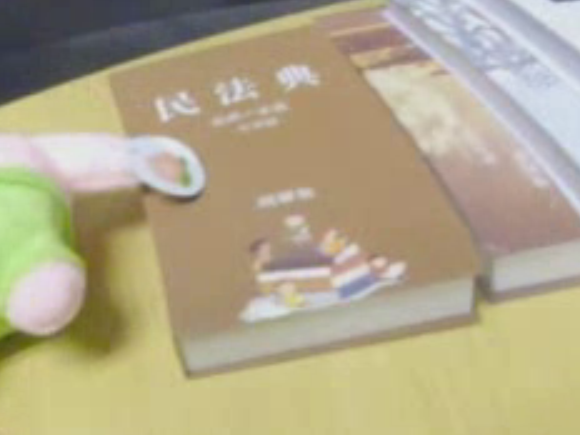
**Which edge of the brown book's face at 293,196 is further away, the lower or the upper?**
upper

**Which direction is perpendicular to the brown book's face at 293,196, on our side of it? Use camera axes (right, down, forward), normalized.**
(-0.15, -0.69, -0.71)

